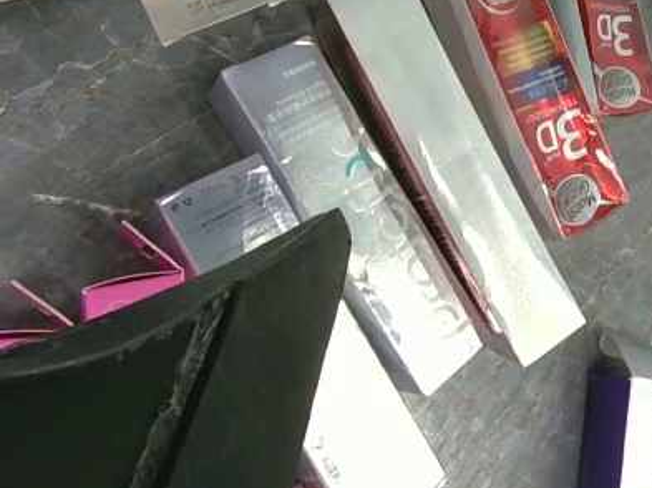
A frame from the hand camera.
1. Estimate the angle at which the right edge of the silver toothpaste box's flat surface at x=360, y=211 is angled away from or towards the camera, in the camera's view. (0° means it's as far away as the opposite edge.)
Away by 19 degrees.
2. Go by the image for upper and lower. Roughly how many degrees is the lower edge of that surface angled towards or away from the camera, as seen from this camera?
Towards by 7 degrees.
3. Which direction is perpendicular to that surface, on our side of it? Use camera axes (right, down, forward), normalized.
[0.27, -0.07, -0.96]
